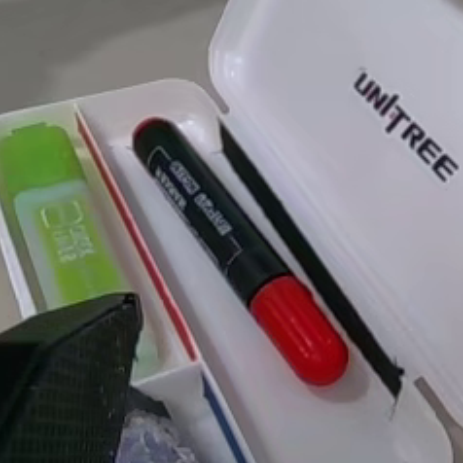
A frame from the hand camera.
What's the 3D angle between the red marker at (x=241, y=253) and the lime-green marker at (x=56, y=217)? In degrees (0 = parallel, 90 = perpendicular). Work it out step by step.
Ends: lower (x=337, y=379); upper (x=141, y=123)
Axis, upper to lower (right, down, forward): (0.46, 0.60, -0.65)
Other ends: upper (x=24, y=127); lower (x=88, y=304)
Other axis, lower to upper: (-0.36, -0.64, 0.68)
Result: 6 degrees

